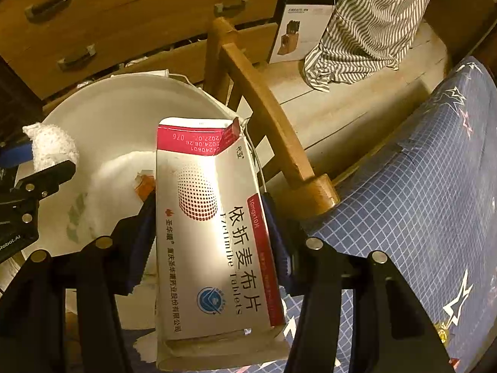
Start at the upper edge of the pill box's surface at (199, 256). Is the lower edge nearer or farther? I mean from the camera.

Nearer

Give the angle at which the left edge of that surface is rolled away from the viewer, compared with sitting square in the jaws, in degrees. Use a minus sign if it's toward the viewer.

-6

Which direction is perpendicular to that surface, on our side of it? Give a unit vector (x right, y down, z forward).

[0.25, -0.52, -0.82]

